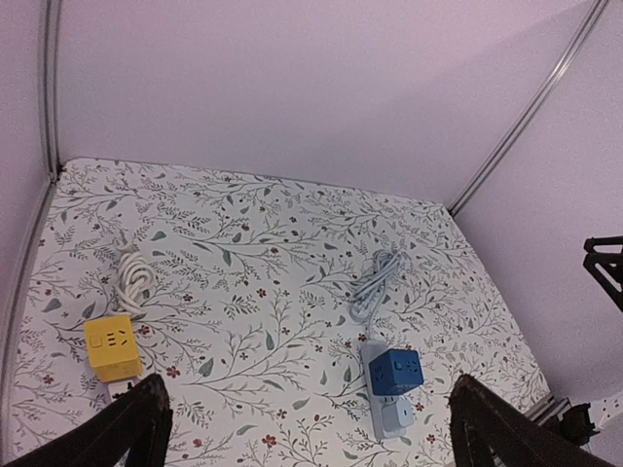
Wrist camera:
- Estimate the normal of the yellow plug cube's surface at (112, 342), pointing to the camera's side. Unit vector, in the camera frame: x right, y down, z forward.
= x=0.35, y=-0.65, z=-0.68
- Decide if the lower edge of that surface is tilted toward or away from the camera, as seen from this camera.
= toward the camera
